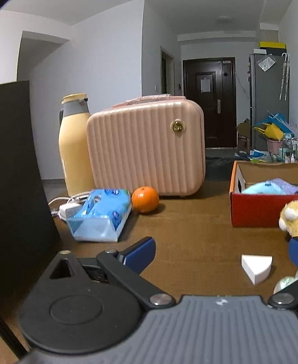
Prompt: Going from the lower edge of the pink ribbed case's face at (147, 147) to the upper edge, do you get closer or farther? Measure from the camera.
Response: closer

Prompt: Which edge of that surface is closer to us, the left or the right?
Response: the right edge

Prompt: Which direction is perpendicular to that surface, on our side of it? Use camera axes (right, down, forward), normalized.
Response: [-0.32, 0.34, -0.88]

